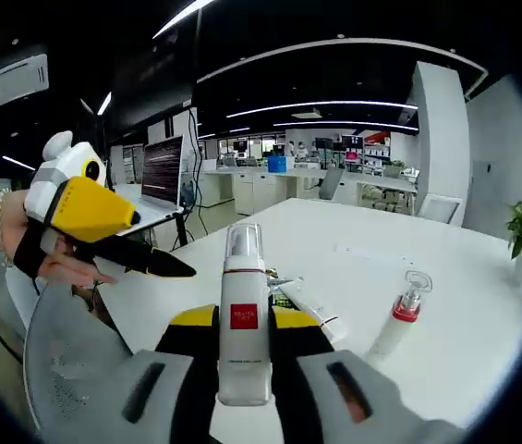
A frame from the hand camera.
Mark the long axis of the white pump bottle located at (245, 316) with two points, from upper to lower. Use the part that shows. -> (242, 223) and (249, 406)
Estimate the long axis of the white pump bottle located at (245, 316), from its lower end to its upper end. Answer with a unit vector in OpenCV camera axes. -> x=-0.08, y=-0.78, z=0.62
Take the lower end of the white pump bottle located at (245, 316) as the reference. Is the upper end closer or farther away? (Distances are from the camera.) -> Farther away
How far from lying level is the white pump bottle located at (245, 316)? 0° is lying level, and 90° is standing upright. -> 31°
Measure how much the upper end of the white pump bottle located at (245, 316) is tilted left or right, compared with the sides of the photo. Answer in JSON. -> {"direction": "left", "degrees": 2}
